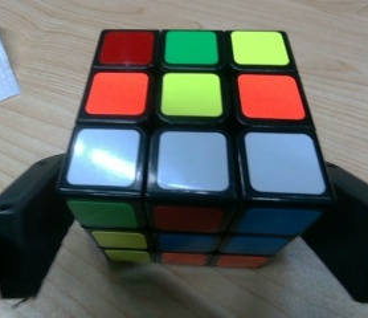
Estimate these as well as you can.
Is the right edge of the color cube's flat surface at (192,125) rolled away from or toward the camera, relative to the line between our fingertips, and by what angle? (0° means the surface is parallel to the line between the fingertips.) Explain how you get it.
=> Normal (right, down, forward): x=0.06, y=-0.50, z=-0.86
Line between the fingertips: x=0.99, y=0.01, z=0.12
Result: 2° toward the camera
